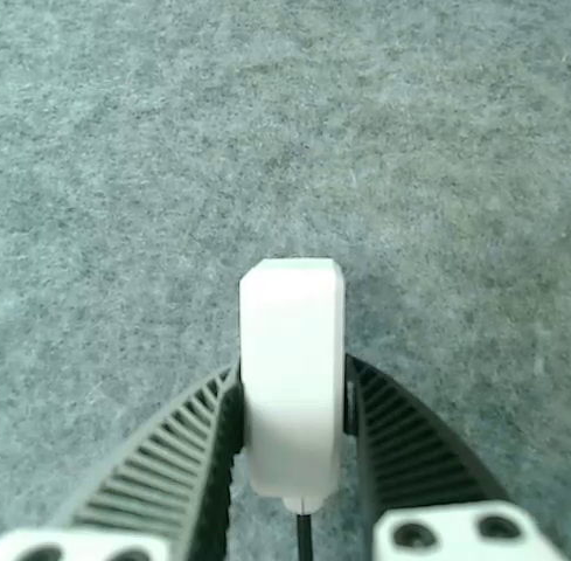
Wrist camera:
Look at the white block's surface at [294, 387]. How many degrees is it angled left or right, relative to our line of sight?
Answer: 5° left
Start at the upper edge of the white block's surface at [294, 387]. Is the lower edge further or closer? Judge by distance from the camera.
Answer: further
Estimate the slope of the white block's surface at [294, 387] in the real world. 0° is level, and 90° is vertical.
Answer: 26°
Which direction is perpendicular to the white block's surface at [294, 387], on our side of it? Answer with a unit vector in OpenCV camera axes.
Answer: (-0.11, 0.11, -0.99)
